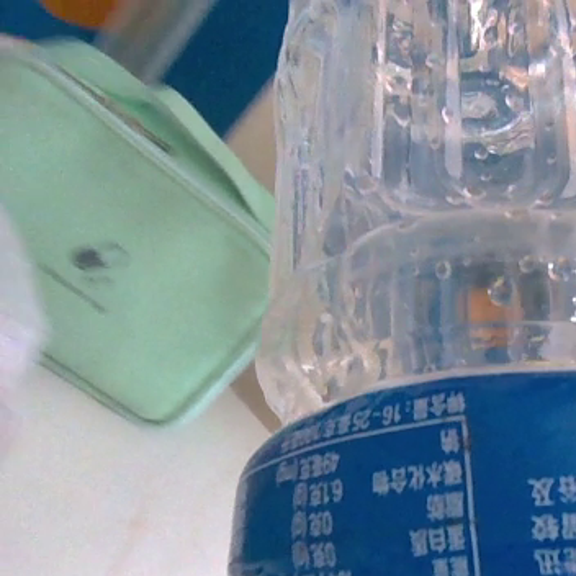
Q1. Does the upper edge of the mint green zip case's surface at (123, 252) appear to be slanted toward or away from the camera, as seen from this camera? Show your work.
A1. Normal (right, down, forward): (-0.26, 0.42, -0.87)
Result: Toward the camera.

